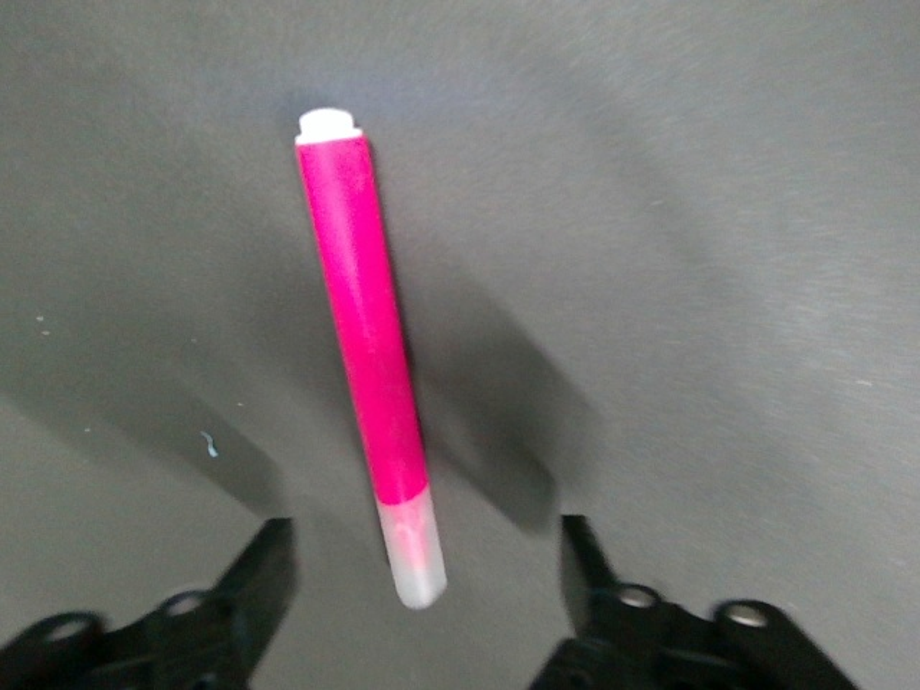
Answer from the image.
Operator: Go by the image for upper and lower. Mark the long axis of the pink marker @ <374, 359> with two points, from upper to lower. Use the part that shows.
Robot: <321, 109> and <426, 606>
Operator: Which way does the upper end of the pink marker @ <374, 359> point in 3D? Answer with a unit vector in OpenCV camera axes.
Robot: [-0.14, -0.93, -0.33]
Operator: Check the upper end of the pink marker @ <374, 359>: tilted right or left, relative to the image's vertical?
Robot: left
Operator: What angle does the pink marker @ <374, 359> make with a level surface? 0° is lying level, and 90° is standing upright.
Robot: 1 deg
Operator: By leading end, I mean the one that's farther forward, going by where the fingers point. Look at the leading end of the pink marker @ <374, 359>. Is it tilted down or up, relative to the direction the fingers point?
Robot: down
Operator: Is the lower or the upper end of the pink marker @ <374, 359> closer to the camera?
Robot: upper
